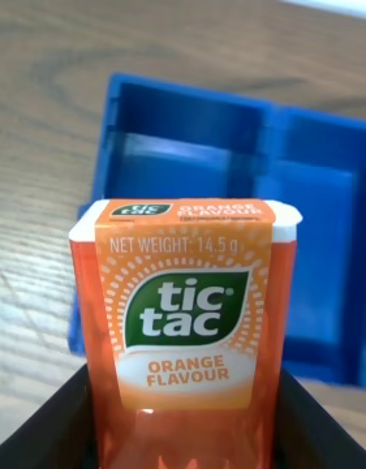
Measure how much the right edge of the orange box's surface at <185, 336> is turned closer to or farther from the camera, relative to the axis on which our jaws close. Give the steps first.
Normal (right, down, forward): (0.00, 0.26, -0.97)
Line between the fingertips: (1.00, 0.01, -0.05)
Result: 3° farther
